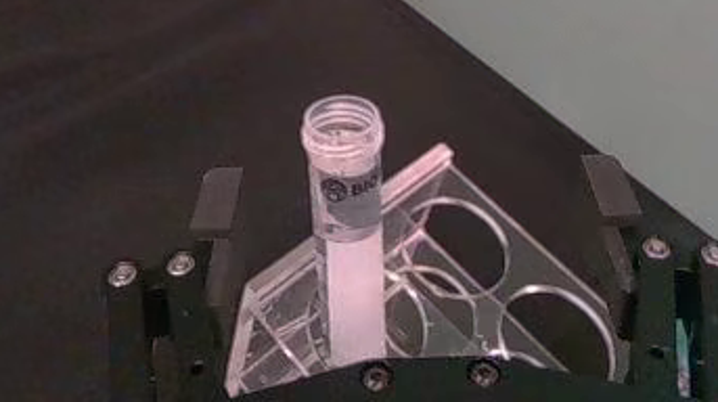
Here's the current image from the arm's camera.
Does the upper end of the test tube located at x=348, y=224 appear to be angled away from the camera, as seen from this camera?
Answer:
Nope
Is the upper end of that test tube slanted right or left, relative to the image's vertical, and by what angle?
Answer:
Left by 4 degrees
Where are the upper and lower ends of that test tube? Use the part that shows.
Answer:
x=339, y=96 and x=359, y=365
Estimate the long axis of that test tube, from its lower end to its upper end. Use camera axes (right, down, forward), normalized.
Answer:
x=-0.06, y=-0.81, z=-0.59
